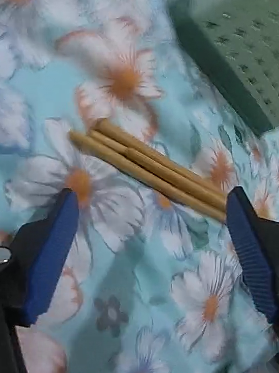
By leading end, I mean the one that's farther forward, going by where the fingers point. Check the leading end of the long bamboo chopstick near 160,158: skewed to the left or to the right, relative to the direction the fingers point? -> right
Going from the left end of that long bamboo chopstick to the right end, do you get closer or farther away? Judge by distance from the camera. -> farther away
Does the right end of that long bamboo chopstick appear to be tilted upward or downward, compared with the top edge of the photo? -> down
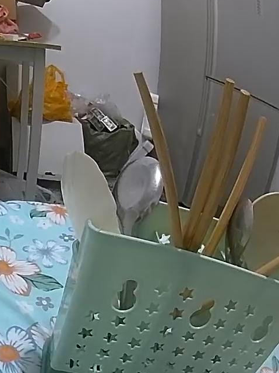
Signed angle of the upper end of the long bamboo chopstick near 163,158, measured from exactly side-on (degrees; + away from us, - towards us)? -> -7
